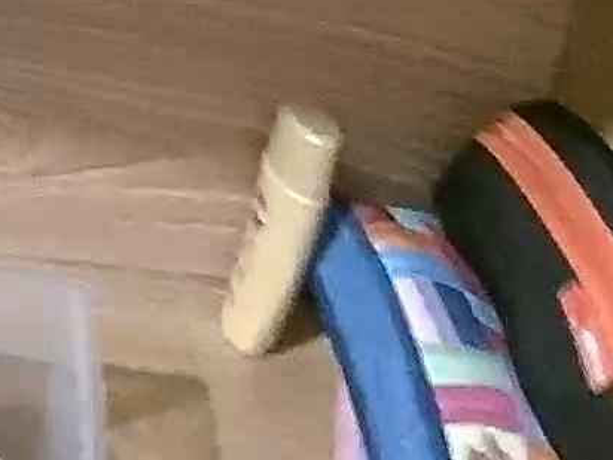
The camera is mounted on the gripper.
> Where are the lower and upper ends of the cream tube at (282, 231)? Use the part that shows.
(242, 353) and (314, 107)
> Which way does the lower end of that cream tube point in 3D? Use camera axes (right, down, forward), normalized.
x=-0.30, y=0.84, z=0.45
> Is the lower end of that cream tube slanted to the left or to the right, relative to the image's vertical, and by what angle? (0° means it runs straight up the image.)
16 deg to the left
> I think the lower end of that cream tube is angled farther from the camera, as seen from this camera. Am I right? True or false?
true
